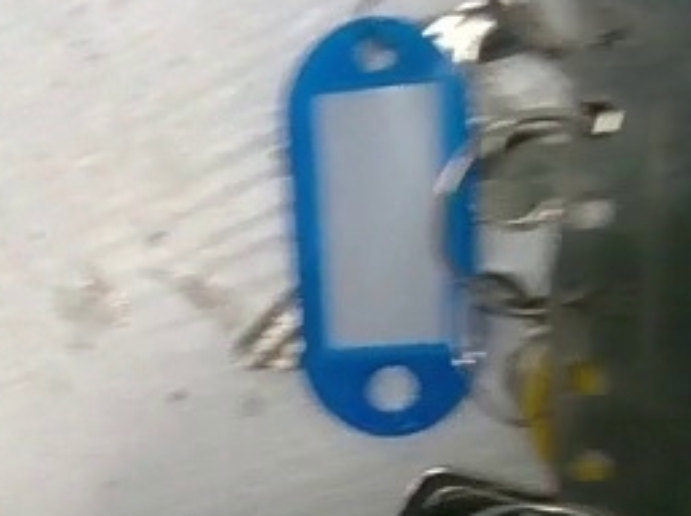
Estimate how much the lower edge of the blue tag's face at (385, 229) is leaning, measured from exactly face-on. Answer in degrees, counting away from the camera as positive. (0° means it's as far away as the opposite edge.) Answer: 0
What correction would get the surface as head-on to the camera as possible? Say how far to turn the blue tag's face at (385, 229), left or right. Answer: Turn it 10 degrees right.
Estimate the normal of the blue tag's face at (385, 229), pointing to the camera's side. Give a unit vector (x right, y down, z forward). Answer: [-0.20, 0.02, -0.98]
